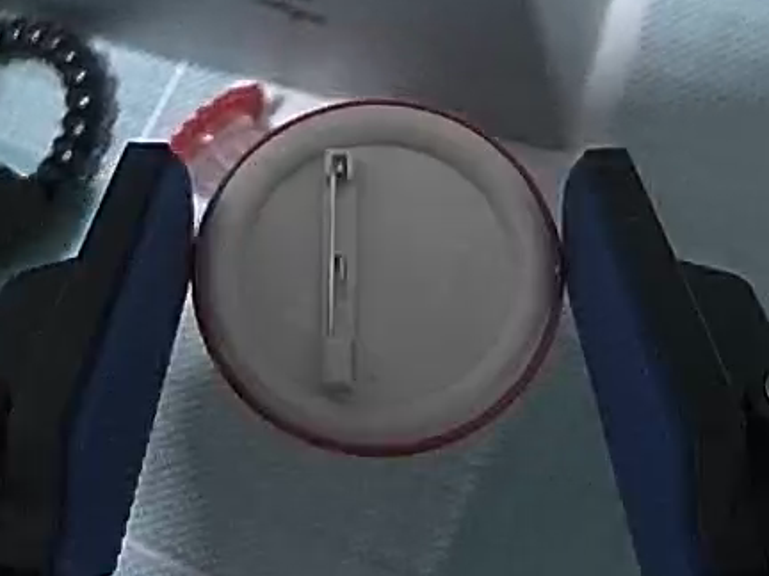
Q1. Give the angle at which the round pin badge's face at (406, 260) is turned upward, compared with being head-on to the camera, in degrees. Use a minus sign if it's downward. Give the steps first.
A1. Normal (right, down, forward): x=0.07, y=-0.14, z=-0.99
Result: 10

